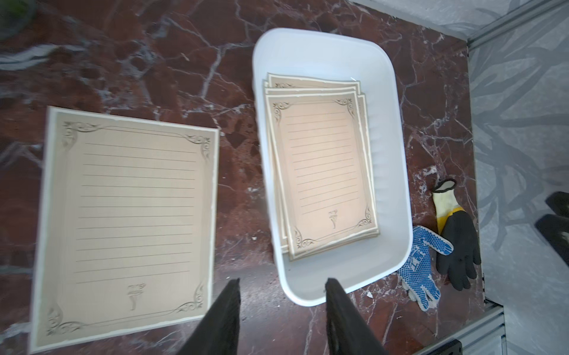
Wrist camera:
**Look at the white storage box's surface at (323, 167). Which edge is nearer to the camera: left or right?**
Left

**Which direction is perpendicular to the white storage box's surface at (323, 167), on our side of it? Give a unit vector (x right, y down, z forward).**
x=0.36, y=-0.03, z=-0.93

